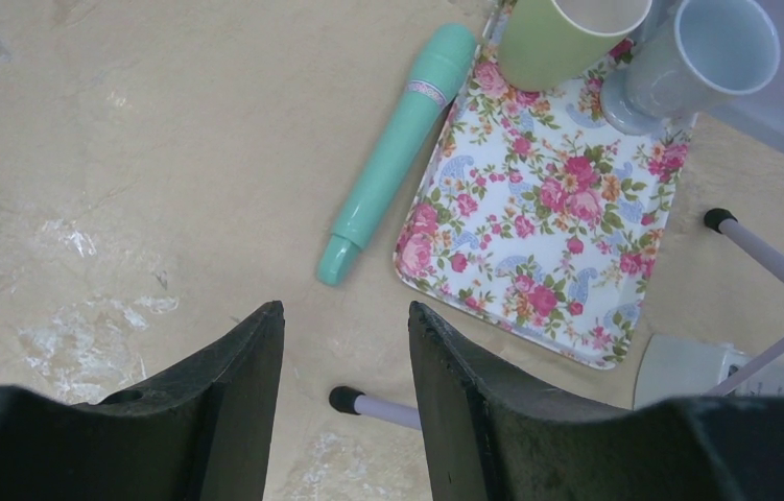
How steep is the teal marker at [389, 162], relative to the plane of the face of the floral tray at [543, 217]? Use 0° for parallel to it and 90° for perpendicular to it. 4°
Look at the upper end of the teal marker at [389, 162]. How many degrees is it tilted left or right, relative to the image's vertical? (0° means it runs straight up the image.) 28° right
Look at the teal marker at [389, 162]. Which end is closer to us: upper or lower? the lower end
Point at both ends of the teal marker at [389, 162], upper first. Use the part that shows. [461, 25] and [325, 283]
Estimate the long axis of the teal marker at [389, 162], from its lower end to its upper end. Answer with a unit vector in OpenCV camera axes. [0.45, -0.88, 0.16]
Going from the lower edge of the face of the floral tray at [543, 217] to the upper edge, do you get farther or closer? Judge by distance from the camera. farther
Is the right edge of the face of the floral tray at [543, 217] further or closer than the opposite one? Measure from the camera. further
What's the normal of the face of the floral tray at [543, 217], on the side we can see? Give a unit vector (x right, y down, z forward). [0.21, -0.15, -0.97]
